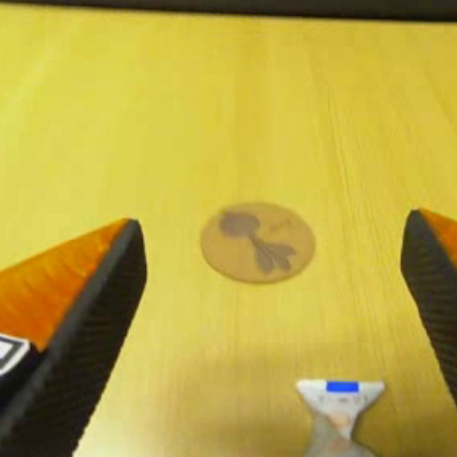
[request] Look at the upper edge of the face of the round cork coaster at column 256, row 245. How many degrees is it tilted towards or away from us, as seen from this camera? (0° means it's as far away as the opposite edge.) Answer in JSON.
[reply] {"direction": "away", "degrees": 34}
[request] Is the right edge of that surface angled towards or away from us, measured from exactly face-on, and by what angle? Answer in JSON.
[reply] {"direction": "away", "degrees": 2}
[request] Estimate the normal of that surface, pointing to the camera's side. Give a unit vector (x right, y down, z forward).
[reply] (-0.01, -0.59, -0.80)
